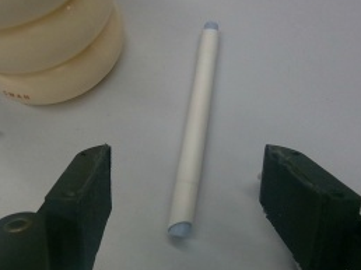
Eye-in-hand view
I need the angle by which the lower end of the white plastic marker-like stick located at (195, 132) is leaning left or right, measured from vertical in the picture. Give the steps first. Ends: lower (178, 236); upper (213, 21)
Result: Left by 9 deg
